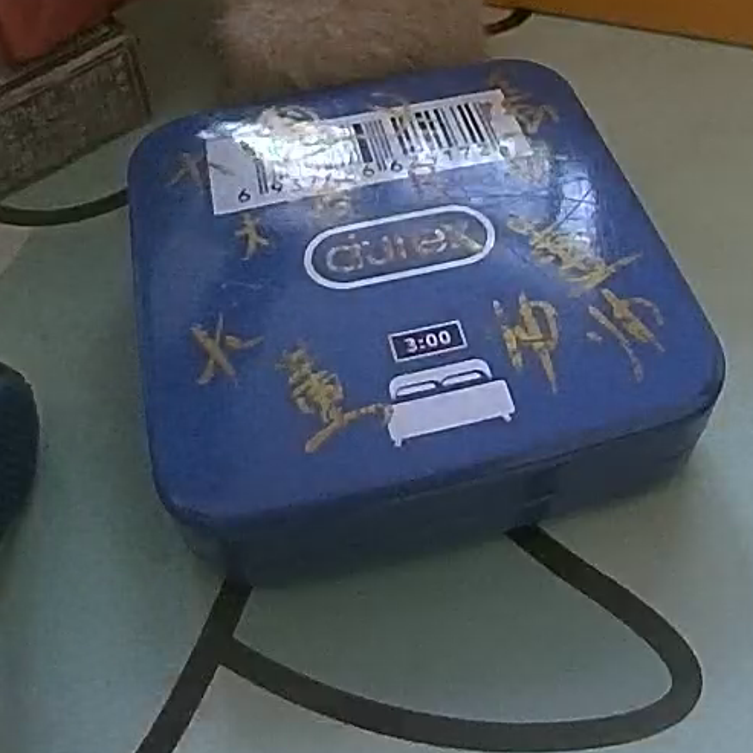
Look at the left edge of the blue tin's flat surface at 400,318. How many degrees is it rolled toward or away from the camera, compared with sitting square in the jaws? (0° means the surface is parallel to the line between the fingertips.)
away by 1 deg
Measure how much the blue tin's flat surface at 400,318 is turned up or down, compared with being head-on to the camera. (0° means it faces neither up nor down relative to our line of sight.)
up by 35 deg
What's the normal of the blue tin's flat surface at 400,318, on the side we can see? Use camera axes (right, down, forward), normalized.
x=-0.06, y=-0.53, z=-0.85
